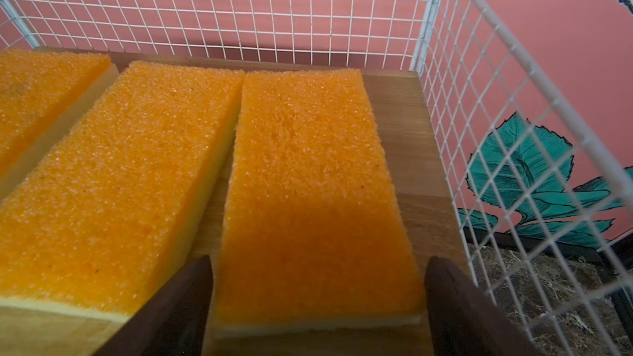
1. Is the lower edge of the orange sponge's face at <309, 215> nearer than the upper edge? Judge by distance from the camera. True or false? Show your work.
Normal (right, down, forward): [0.03, -0.52, -0.85]
Result: true
